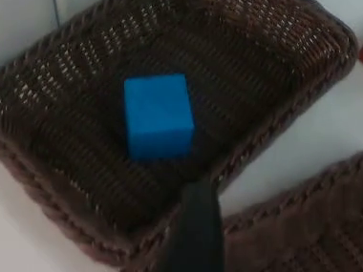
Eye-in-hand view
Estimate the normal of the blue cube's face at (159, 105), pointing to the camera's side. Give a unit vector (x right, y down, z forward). [0.08, -0.44, -0.89]
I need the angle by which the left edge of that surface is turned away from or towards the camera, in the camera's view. 3° towards.
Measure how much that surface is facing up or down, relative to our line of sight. 29° up.
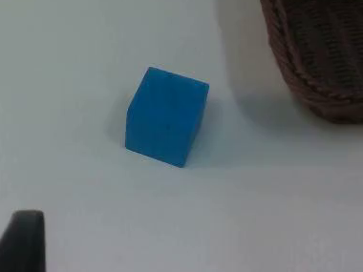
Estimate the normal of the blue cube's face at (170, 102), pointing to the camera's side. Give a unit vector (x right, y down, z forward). [0.10, -0.57, -0.82]
